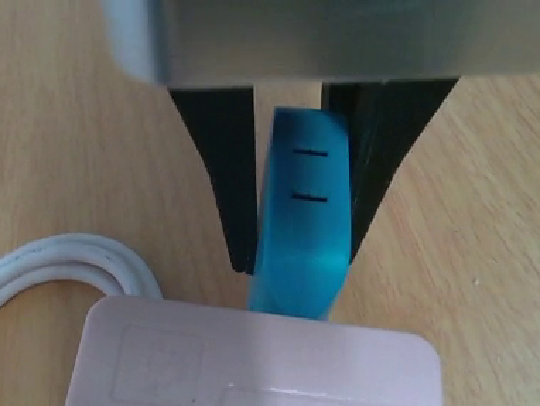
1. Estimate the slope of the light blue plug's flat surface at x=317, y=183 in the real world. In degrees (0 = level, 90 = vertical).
17 deg
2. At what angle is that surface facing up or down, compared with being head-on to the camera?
43 deg up
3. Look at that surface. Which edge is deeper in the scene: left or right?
The right edge
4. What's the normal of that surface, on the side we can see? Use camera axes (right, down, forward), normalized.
(0.10, -0.65, -0.76)
